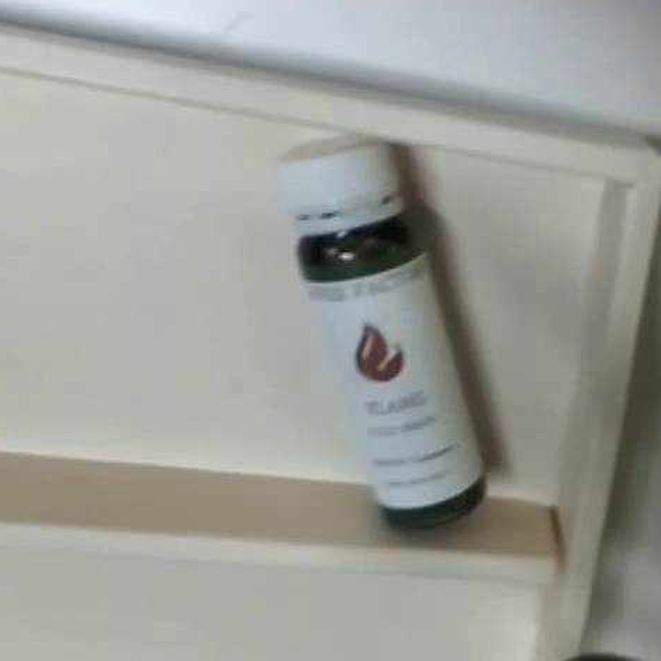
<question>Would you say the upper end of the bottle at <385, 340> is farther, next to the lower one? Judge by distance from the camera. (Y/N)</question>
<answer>N</answer>
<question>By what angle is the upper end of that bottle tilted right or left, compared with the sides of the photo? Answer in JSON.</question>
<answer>{"direction": "left", "degrees": 16}</answer>
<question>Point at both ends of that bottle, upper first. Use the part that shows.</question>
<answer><327, 141> and <439, 523></answer>
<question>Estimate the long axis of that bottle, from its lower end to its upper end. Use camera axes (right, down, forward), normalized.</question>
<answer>[-0.26, -0.93, -0.24]</answer>
